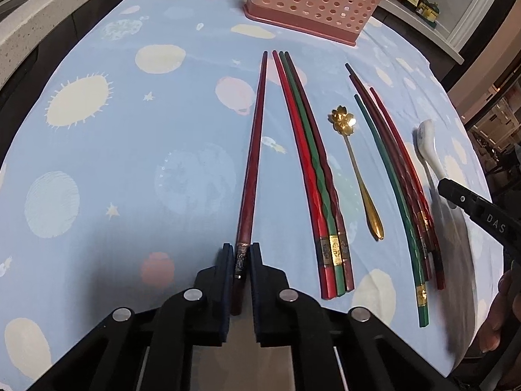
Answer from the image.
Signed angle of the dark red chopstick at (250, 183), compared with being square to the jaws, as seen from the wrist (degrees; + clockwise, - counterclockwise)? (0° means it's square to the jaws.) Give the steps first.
Ends: upper (265, 51); lower (234, 315)
Axis, lower to upper (right, down, forward): [0.08, -0.89, 0.44]
Fingers: [-0.09, -0.29, 0.95]
Result: 9
